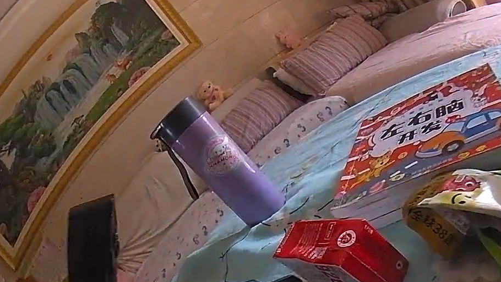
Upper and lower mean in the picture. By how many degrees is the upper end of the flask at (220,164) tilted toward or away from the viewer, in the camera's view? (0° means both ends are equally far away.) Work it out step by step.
Ends: upper (170,111); lower (272,216)
Axis, lower to upper (right, down, forward): [-0.68, -0.73, -0.06]
Result: Toward by 3 deg.
